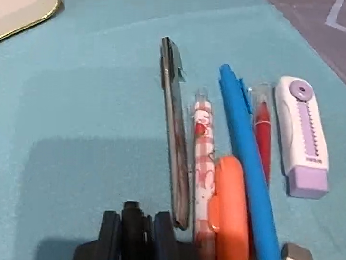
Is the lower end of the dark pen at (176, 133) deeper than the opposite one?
no

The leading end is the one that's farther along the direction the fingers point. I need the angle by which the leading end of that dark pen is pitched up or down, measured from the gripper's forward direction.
41° up

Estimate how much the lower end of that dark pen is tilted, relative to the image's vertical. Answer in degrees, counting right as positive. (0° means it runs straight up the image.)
5

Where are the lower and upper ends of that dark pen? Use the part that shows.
(183, 229) and (165, 37)

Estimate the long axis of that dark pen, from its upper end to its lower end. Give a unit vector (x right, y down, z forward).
[0.07, 0.80, -0.60]

